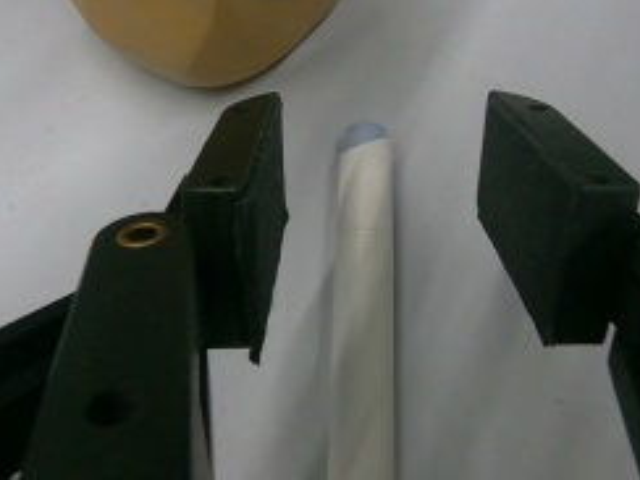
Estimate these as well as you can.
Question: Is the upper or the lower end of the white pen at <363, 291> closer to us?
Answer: lower

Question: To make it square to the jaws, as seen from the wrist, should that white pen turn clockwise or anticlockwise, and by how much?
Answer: turn it 2° anticlockwise

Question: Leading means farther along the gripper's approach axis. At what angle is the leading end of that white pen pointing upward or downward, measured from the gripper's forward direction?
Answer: 48° up

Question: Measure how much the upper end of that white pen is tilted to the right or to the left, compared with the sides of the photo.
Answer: 1° right

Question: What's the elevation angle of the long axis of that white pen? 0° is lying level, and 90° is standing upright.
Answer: 3°

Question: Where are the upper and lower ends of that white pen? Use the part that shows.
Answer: <364, 124> and <361, 479>

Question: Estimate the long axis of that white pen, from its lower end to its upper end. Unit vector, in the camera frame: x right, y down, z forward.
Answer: [0.04, -0.96, 0.29]

